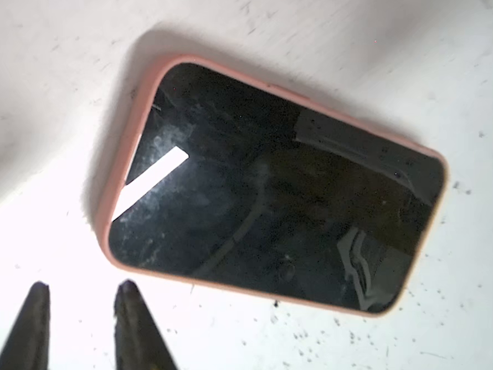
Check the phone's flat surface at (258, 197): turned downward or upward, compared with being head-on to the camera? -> Down
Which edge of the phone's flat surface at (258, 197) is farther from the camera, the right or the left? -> Right
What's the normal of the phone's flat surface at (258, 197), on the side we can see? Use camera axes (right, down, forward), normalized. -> x=0.58, y=0.39, z=-0.72
